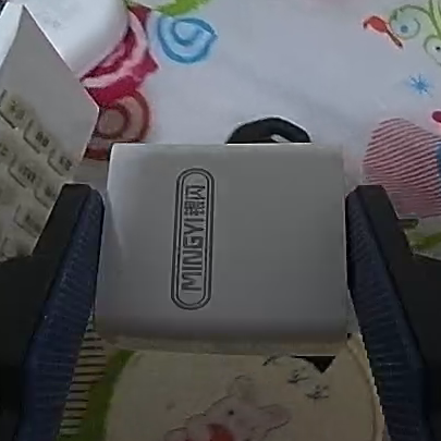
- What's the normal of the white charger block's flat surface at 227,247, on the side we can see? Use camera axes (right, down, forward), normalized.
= [-0.07, -0.31, -0.95]
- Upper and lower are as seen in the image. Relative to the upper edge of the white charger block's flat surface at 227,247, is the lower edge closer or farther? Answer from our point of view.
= Closer.
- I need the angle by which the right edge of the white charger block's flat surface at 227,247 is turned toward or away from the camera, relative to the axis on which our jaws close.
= 4 deg toward the camera.
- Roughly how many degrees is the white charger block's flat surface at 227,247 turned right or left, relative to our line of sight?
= 4 deg left.
